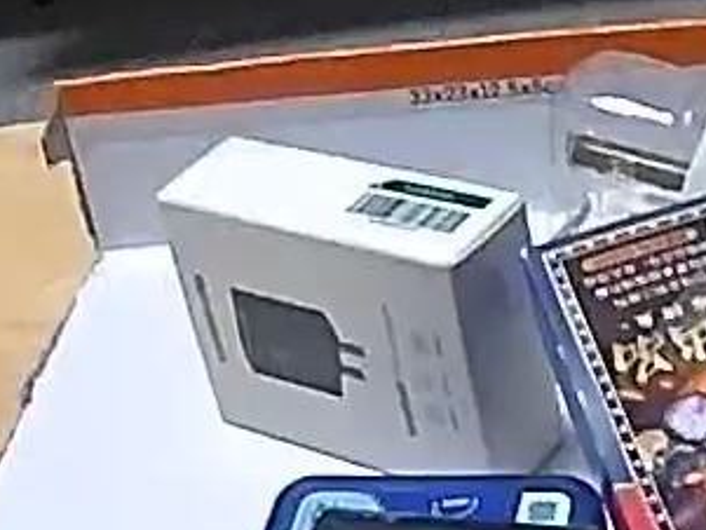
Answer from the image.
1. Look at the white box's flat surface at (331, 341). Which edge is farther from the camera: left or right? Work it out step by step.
Normal (right, down, forward): [-0.60, 0.50, -0.62]
Result: left
